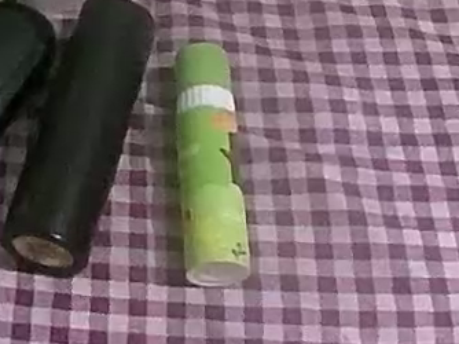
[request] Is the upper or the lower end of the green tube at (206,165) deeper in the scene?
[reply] Upper
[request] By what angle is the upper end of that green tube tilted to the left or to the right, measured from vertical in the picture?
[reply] 5 deg left
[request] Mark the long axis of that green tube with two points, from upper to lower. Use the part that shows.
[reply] (196,42) and (217,287)
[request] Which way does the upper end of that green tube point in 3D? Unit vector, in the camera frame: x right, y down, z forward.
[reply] [-0.08, -0.86, 0.51]
